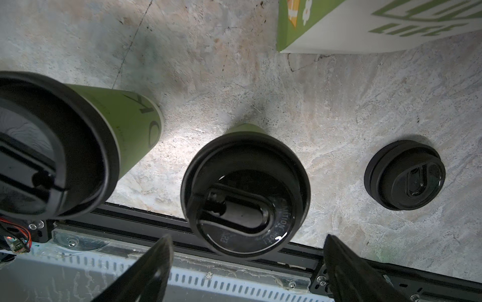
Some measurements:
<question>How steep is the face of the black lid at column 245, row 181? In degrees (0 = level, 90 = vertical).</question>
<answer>1°</answer>
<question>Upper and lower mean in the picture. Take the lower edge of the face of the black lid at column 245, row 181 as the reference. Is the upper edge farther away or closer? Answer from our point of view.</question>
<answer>closer</answer>
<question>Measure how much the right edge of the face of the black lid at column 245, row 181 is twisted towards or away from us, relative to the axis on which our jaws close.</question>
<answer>away by 2°</answer>
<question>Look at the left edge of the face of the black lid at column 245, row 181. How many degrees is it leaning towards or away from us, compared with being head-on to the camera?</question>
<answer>towards by 2°</answer>
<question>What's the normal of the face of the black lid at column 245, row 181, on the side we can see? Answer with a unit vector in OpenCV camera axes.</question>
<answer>[0.00, 0.35, -0.94]</answer>
